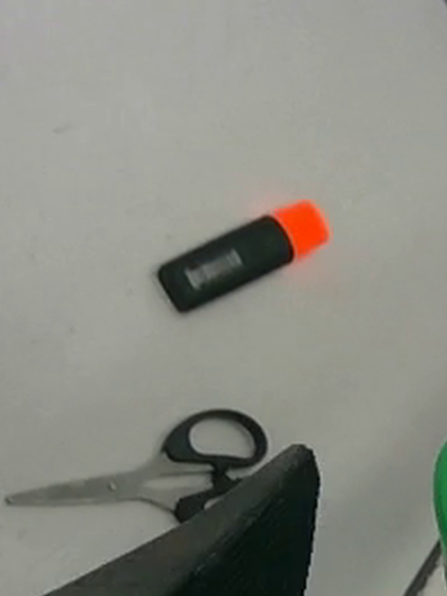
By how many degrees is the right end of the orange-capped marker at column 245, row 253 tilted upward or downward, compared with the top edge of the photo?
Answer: 26 deg upward
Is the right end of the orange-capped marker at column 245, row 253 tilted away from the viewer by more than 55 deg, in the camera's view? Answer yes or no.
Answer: no
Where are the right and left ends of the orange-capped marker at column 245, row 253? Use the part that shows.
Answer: column 322, row 216 and column 165, row 292
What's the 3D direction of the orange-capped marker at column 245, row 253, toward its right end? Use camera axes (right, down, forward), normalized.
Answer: x=0.67, y=-0.37, z=0.64
